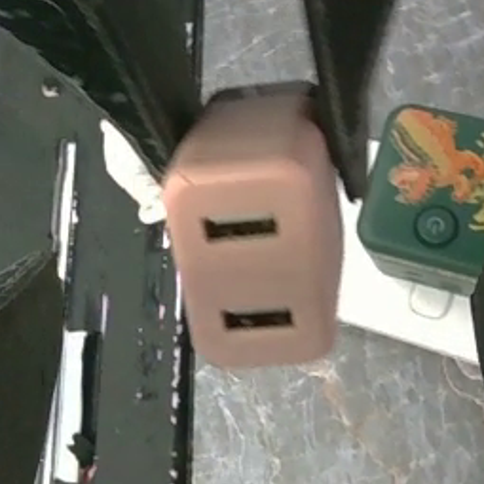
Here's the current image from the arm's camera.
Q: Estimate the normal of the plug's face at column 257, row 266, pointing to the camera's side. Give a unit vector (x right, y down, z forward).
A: x=-0.11, y=0.48, z=-0.87
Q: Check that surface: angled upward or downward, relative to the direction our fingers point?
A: up
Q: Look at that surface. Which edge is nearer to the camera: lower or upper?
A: upper
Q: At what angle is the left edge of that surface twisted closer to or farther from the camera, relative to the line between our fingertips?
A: 4° farther
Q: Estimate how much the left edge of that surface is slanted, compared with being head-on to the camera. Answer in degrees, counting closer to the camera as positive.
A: -6
